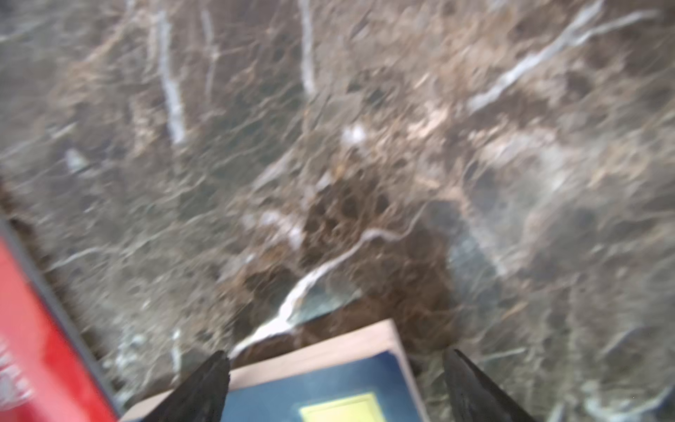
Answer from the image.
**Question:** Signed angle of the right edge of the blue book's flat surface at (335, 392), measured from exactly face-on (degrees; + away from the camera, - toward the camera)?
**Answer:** -8

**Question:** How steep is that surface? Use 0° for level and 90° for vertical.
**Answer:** 3°

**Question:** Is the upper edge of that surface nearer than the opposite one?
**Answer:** yes

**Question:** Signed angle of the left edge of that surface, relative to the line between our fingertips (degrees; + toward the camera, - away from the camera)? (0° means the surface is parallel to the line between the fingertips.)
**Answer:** -6

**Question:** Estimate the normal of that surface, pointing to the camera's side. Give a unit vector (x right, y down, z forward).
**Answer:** x=-0.09, y=0.18, z=-0.98

